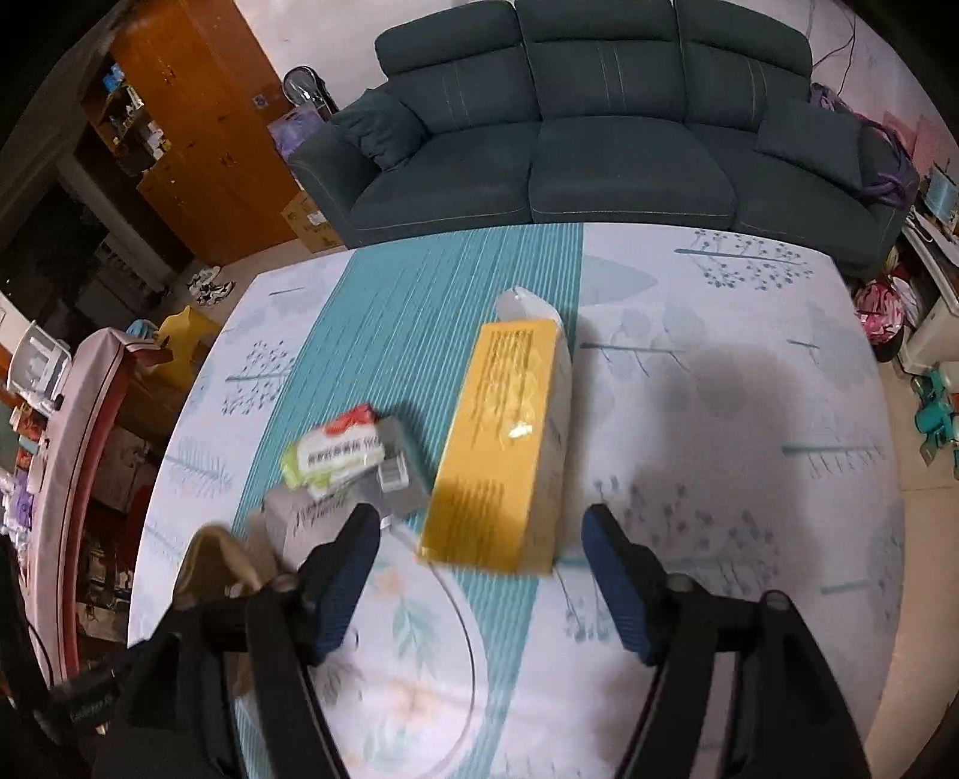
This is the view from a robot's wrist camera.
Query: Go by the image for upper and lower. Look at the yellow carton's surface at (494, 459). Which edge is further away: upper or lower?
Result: The upper edge.
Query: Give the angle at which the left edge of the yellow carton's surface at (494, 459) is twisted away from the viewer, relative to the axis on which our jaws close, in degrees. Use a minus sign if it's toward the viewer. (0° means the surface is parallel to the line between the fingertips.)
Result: 16
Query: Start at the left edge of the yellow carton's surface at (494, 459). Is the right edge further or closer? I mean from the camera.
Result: Closer.
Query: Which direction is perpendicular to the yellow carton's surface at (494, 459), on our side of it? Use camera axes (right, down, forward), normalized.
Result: (-0.27, -0.47, -0.84)
